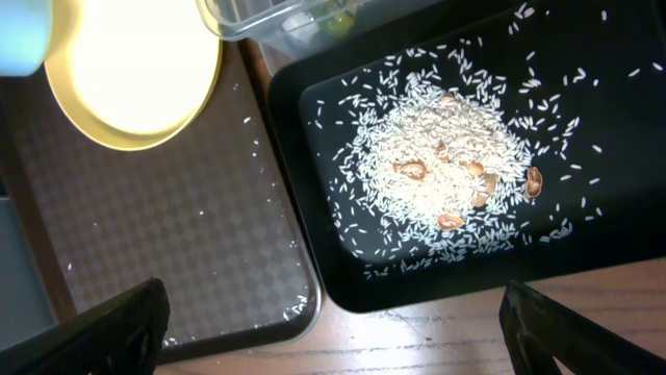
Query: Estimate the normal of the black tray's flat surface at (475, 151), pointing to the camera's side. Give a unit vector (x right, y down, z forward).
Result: [-0.24, 0.12, -0.96]
